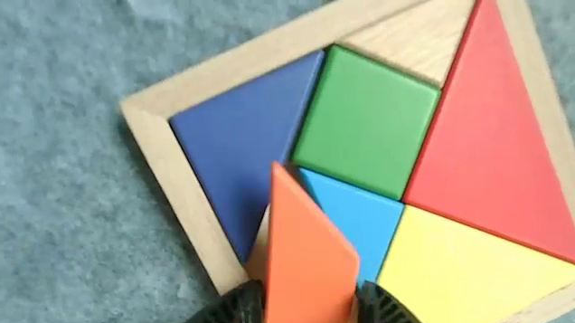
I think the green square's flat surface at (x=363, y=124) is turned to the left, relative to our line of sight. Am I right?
No.
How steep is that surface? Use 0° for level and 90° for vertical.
1 degree.
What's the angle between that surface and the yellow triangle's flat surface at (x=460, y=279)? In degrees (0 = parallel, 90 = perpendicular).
1 degree.
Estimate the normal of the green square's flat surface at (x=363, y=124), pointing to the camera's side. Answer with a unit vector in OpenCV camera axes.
[0.09, -0.03, -1.00]
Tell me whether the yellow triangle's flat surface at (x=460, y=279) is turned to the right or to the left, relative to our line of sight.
Right.
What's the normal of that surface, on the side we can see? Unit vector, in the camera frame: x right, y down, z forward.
[0.11, 0.00, -0.99]
